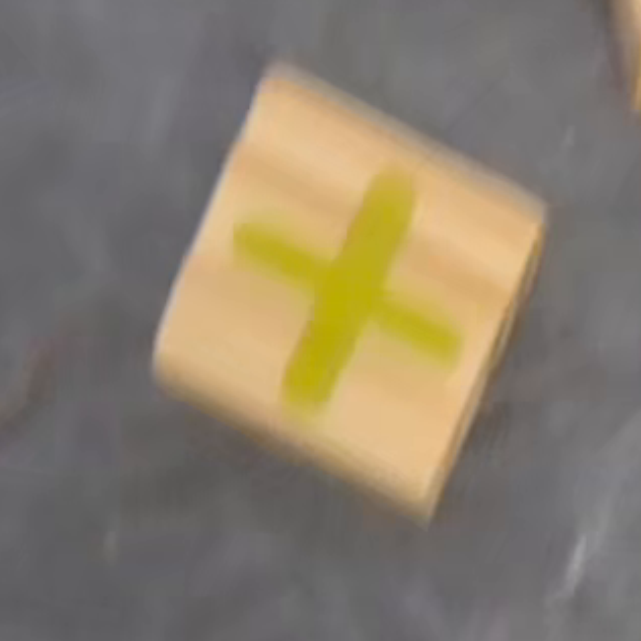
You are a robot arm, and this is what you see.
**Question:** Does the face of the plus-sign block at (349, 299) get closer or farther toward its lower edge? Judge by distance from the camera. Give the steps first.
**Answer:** Normal (right, down, forward): x=-0.08, y=-0.25, z=-0.96
Result: Closer

